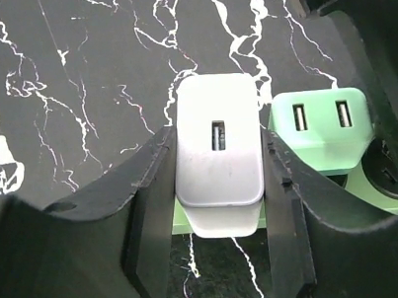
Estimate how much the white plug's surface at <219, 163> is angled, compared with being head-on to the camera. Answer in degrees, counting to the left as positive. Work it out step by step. Normal (right, down, forward): (-0.04, -0.38, -0.92)
Result: 0
